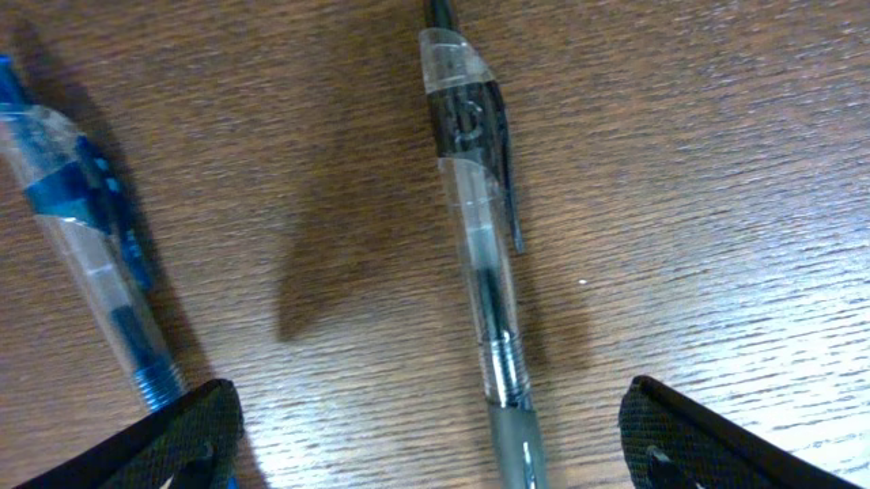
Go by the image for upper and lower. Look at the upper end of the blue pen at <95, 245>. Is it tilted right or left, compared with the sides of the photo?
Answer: Left.
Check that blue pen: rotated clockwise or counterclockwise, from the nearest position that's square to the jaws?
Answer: Counterclockwise.
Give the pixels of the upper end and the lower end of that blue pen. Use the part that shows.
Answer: <5, 54> and <168, 404>
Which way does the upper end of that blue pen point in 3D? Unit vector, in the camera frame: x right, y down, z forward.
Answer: [-0.24, -0.94, -0.24]
